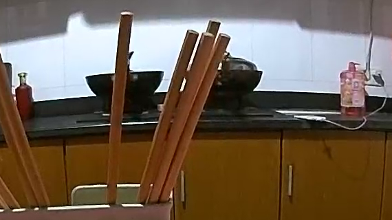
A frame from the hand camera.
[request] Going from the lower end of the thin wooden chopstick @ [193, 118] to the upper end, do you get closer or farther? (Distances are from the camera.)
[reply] Closer
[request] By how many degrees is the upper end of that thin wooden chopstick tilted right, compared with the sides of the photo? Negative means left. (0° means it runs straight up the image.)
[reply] 20
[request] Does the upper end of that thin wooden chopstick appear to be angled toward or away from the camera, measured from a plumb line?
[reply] Toward
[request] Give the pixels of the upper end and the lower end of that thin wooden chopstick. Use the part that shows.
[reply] [225, 34] and [163, 202]
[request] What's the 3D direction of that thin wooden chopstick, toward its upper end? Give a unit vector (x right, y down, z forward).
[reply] [0.32, -0.87, -0.37]
